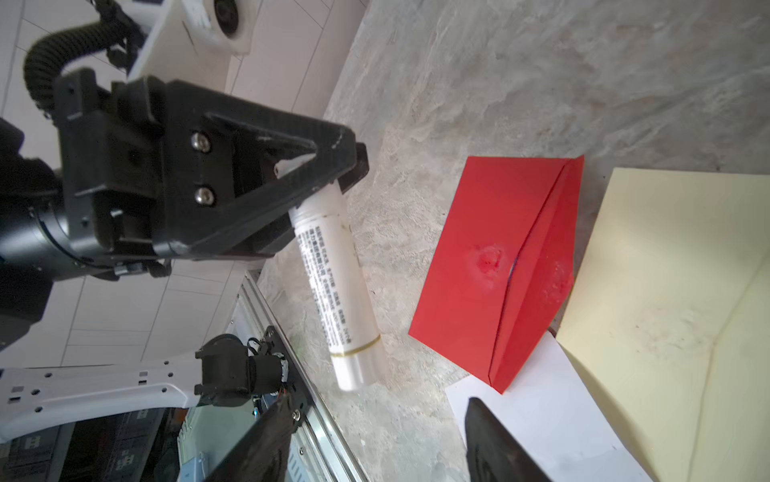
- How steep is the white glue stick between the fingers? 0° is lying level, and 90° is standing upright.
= 22 deg
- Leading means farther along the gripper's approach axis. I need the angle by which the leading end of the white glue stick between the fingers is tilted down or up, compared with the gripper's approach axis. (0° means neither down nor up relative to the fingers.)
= 62 deg up
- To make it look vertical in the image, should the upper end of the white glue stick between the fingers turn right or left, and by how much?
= turn it 15 deg right
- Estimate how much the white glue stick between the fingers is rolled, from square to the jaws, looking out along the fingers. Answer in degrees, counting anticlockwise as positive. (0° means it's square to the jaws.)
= 18
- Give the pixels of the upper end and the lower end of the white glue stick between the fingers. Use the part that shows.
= (311, 186) and (364, 387)
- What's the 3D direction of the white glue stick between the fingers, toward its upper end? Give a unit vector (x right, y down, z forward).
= (-0.28, -0.96, 0.06)
